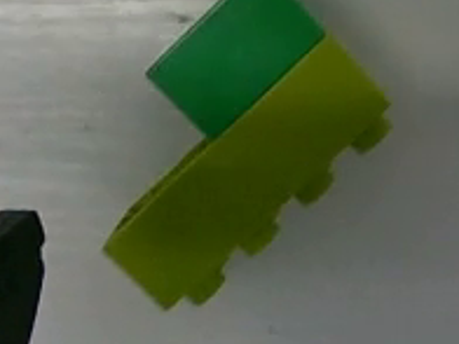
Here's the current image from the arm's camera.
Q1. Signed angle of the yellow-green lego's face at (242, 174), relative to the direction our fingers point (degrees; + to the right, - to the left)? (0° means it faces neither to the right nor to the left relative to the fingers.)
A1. 2

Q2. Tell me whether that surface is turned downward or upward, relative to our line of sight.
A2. down

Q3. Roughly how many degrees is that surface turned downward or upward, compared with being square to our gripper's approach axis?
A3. 41 degrees up

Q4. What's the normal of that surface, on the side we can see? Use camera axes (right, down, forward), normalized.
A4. [-0.06, 0.21, -0.98]

